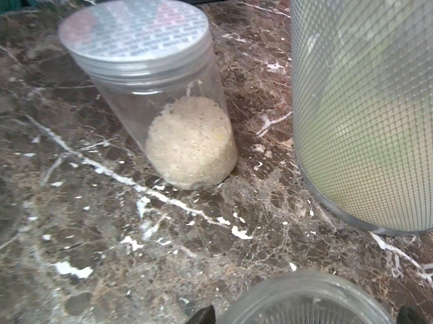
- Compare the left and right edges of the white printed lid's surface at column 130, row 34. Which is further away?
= The left edge
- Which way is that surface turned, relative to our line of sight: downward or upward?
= Upward
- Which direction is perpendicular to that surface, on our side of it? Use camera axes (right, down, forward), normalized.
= [-0.22, -0.65, -0.73]
